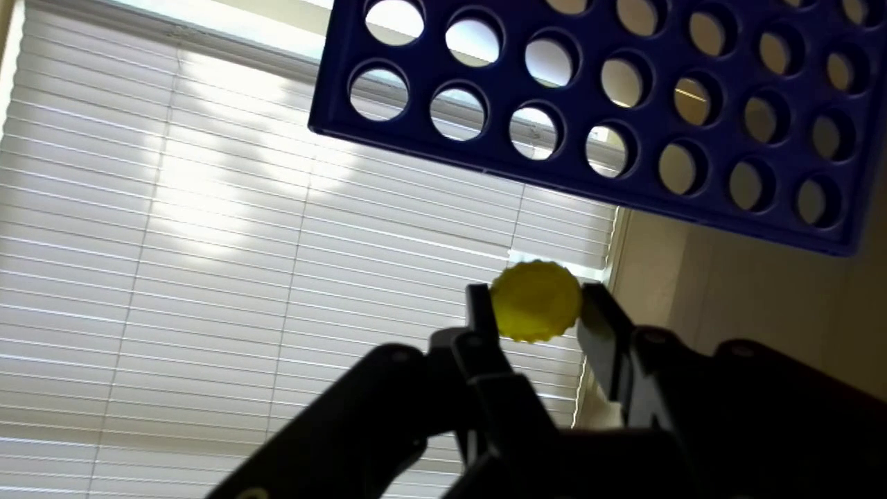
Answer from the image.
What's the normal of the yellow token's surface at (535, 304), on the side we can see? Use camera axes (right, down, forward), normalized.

[0.02, -0.20, -0.98]

